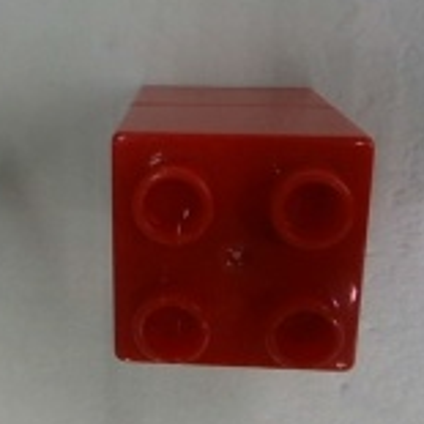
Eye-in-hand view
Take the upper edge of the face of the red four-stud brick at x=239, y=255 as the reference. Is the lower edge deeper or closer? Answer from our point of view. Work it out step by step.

Normal (right, down, forward): x=0.03, y=0.29, z=-0.96
Result: Deeper.

